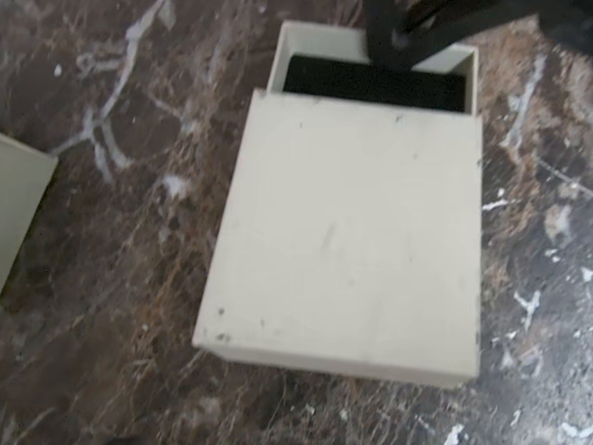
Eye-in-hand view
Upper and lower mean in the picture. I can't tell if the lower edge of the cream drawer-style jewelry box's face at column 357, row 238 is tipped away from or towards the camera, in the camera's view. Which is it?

Towards

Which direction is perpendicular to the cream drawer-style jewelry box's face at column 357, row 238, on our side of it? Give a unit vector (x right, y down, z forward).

x=-0.13, y=-0.35, z=-0.93

